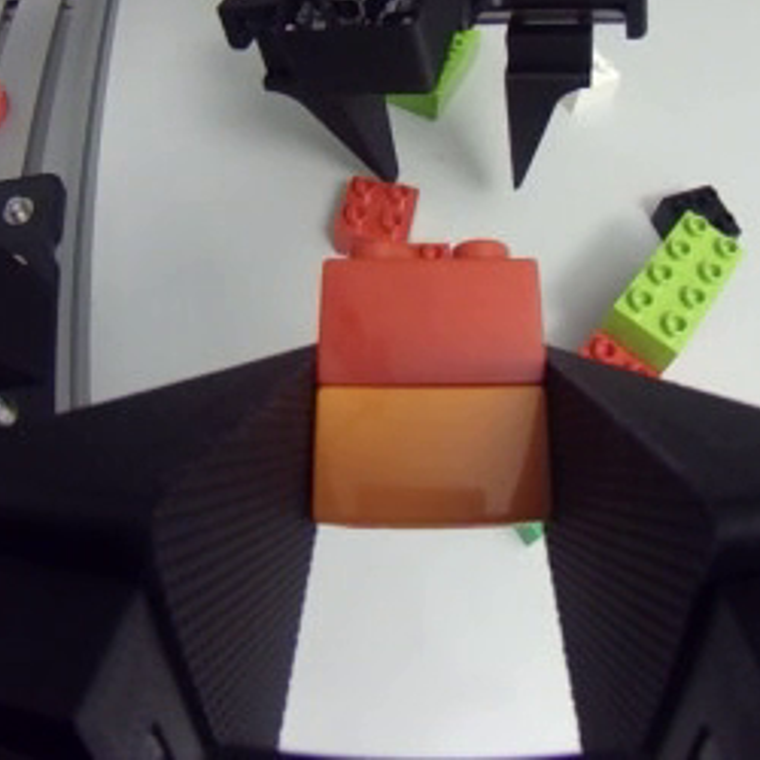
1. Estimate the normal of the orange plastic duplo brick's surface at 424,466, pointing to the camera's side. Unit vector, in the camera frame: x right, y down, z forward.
(-0.07, 0.21, -0.98)
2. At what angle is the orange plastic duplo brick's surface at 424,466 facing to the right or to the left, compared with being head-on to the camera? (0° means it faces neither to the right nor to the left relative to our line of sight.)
0°
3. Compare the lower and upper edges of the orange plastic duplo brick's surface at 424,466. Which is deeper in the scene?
the lower edge
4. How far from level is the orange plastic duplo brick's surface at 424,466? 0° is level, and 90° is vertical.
36°
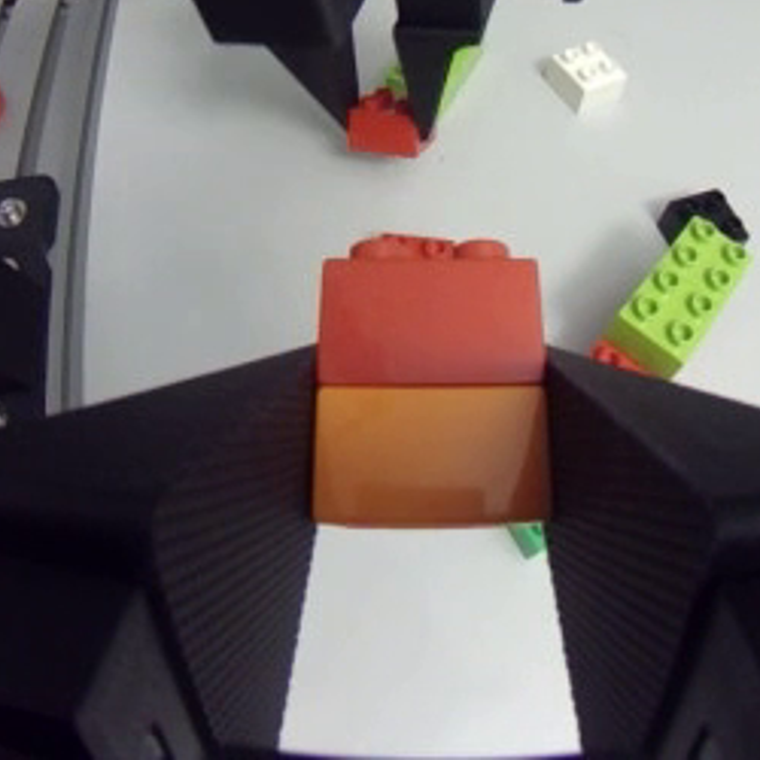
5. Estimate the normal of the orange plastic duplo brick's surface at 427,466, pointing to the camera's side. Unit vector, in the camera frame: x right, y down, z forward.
(-0.03, -0.22, -0.98)
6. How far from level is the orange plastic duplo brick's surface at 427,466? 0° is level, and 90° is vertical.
11°
